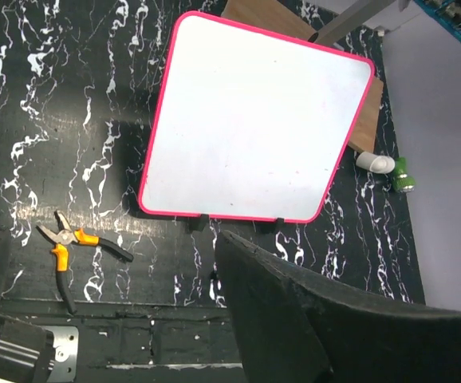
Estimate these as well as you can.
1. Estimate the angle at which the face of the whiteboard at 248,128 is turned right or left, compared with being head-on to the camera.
Right by 36 degrees.
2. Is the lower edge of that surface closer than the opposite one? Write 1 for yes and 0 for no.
0
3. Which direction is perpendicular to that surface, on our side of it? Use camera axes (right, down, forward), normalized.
[0.53, 0.35, -0.77]
